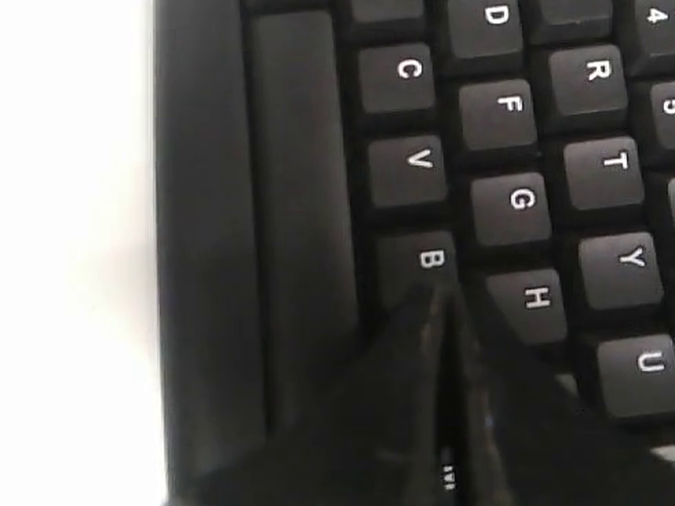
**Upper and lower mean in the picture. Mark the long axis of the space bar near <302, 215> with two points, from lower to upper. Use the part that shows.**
<315, 424> and <288, 11>

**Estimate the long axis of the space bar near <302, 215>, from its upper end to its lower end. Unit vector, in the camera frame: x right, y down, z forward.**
(0.08, 0.99, -0.09)

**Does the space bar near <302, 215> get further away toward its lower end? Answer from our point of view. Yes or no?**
No

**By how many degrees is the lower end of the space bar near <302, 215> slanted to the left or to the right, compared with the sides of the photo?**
To the right by 4°

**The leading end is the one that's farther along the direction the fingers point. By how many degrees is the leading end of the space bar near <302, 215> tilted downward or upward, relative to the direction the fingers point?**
Upward by 59°

